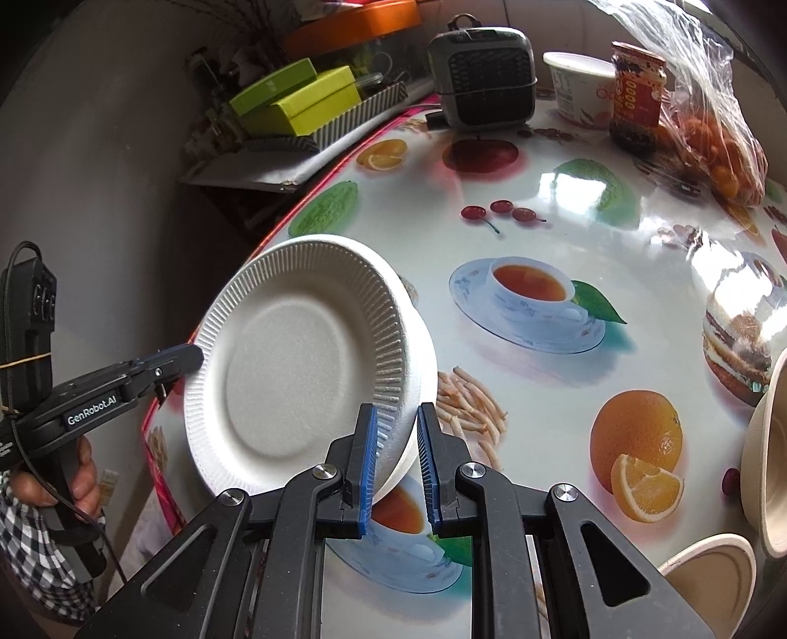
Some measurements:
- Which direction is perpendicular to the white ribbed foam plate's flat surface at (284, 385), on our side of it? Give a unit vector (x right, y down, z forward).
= (-0.34, -0.35, -0.87)
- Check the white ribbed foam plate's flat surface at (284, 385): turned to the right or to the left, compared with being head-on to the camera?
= left
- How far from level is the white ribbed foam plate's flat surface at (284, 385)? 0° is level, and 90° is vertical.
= 9 deg
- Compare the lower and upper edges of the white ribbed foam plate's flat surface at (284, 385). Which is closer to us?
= lower
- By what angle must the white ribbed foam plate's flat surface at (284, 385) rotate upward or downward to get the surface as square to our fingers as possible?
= turn it down by 34 deg
